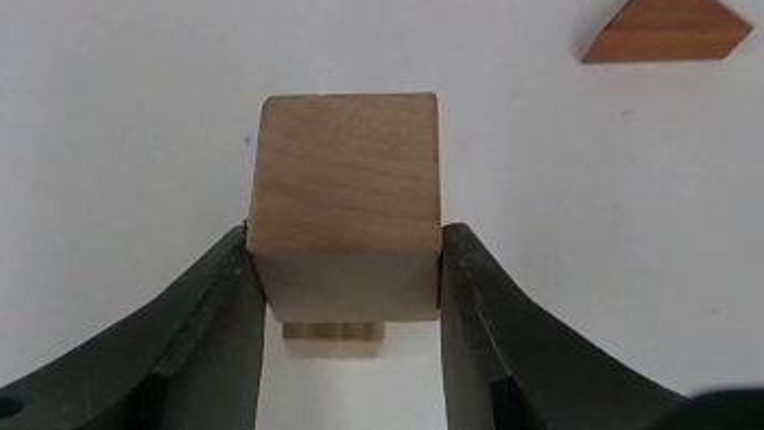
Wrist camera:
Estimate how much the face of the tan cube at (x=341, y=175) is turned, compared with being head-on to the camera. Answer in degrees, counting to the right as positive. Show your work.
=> Normal (right, down, forward): (-0.06, -0.43, -0.90)
Result: -6
